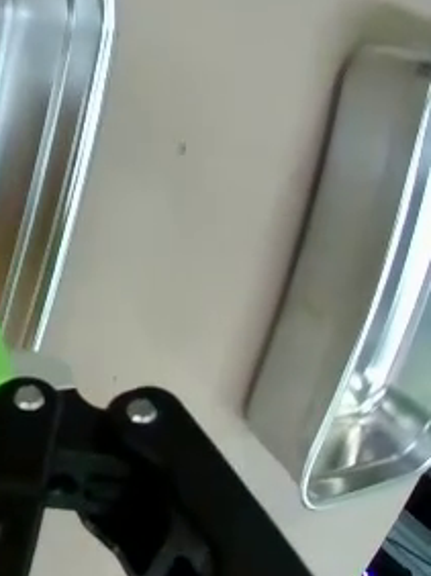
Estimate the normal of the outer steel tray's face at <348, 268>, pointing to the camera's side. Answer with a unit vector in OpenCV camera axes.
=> [-0.81, -0.08, -0.58]
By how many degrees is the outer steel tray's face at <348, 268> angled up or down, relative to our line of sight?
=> Up by 5°.
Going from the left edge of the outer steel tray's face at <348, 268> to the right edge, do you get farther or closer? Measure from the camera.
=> Closer.
